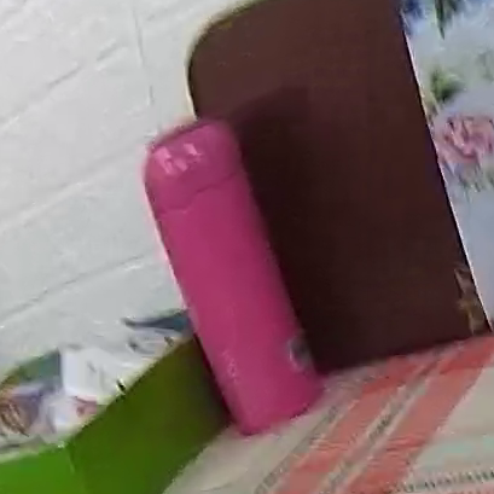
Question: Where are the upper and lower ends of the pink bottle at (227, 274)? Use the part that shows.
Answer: (183, 124) and (282, 422)

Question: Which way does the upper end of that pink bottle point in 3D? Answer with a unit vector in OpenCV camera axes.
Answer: [-0.36, -0.92, -0.15]

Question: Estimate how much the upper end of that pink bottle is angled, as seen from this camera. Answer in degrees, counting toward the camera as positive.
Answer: 10

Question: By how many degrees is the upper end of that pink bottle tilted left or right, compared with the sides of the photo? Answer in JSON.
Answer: {"direction": "left", "degrees": 18}

